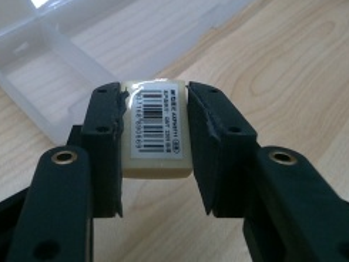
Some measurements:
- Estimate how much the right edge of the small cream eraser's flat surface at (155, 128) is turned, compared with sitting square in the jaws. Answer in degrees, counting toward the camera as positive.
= 0
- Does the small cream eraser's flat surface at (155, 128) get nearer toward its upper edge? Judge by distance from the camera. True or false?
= false
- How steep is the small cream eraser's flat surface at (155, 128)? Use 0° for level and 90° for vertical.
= 3 degrees
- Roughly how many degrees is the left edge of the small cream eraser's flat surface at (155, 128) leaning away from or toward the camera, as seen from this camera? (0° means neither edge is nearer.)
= 6 degrees toward
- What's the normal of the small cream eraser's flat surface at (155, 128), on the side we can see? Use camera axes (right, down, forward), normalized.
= (0.14, -0.49, -0.86)
